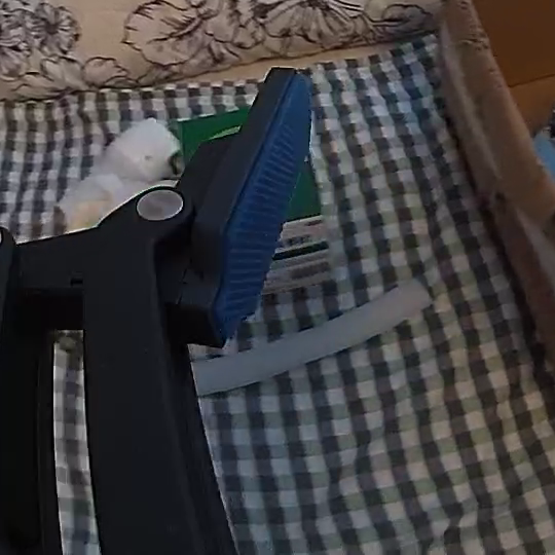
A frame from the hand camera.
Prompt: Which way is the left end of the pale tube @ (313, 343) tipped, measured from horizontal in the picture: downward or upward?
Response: Down

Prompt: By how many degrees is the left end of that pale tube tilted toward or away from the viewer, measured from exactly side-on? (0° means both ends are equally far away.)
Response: 0 deg

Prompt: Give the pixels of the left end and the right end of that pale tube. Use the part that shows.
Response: (195, 384) and (429, 293)

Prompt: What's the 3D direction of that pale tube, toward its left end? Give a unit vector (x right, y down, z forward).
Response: [-0.92, 0.38, 0.00]

